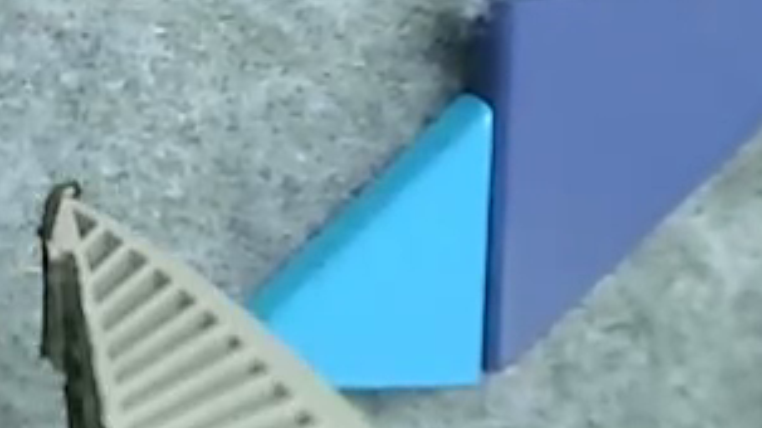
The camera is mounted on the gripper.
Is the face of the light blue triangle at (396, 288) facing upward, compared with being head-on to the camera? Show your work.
Normal (right, down, forward): x=0.31, y=0.28, z=-0.91
Result: no
